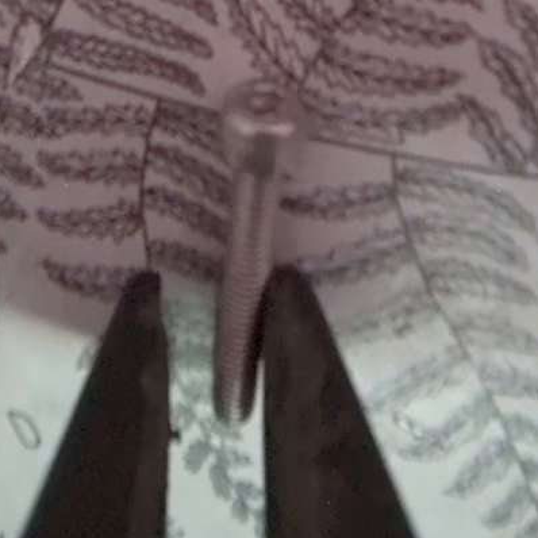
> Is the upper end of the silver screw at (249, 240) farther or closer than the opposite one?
Closer.
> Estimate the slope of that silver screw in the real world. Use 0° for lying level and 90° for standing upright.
2 degrees.
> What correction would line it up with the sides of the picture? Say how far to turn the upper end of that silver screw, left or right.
Turn it 6 degrees left.
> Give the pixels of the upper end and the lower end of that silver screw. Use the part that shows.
(265, 81) and (230, 422)
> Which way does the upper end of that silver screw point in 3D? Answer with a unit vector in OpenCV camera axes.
[0.11, -0.80, -0.60]
